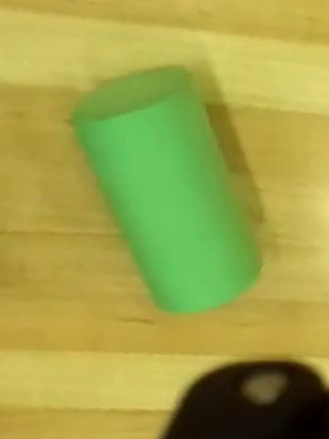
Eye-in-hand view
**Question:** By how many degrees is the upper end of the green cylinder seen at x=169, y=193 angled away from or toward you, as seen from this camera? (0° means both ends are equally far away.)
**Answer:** Toward by 22 degrees

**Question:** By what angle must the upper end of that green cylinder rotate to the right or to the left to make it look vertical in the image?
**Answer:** Turn it right by 23 degrees

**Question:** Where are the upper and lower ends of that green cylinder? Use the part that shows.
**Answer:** x=121, y=78 and x=217, y=305

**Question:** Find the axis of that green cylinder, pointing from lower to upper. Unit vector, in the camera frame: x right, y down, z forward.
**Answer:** [-0.34, -0.86, -0.38]

